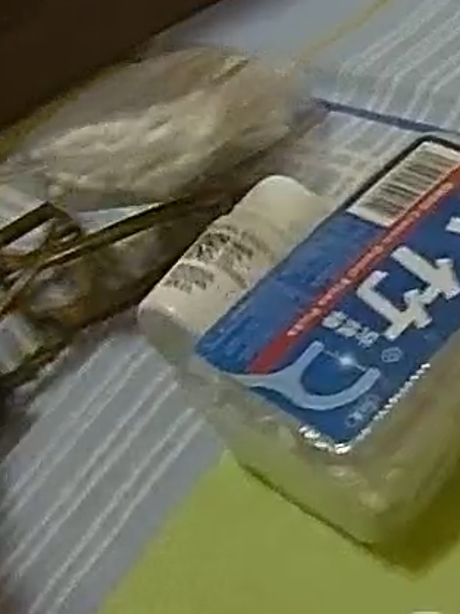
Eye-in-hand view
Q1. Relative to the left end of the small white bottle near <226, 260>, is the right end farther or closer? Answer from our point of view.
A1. Farther.

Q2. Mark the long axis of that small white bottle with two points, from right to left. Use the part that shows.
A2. <306, 182> and <148, 340>

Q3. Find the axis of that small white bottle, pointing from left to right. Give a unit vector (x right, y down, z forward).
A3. [0.64, -0.65, 0.41]

